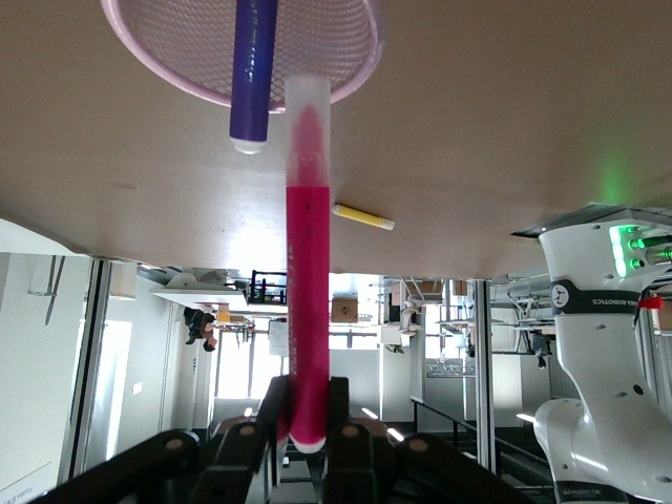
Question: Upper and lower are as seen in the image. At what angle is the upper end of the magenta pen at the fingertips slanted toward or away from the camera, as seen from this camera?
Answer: Toward the camera by 7°.

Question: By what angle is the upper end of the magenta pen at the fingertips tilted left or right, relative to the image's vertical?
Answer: 0°.

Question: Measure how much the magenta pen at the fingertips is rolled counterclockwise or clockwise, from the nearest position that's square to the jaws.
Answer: Clockwise by 1°.

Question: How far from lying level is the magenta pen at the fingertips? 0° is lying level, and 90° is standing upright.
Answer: 74°.

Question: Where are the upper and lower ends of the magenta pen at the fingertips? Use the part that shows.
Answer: (309, 76) and (307, 452)

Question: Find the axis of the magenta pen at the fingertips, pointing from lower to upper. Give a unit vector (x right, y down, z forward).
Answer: x=0.01, y=-1.00, z=-0.07

